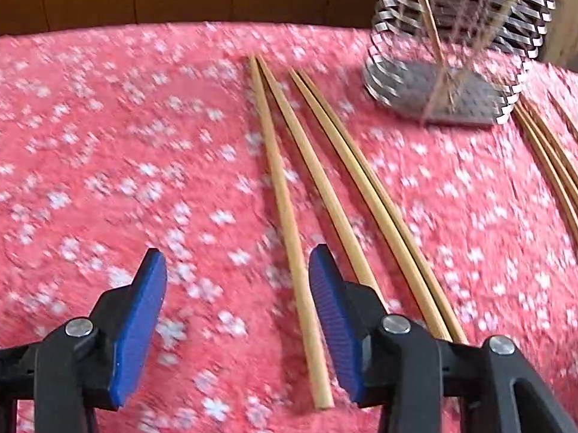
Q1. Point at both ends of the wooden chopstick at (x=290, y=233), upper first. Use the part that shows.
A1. (x=250, y=56) and (x=323, y=409)

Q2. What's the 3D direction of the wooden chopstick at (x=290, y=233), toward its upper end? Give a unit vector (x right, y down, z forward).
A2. [-0.17, -0.79, 0.59]

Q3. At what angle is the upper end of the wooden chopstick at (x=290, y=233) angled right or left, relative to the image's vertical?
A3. left by 12°

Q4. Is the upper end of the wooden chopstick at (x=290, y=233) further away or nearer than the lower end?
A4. further away

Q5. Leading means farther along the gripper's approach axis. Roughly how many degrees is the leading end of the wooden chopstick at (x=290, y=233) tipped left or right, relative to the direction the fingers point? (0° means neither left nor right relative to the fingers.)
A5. left by 5°

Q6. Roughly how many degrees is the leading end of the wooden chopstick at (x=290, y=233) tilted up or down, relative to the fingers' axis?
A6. up by 29°

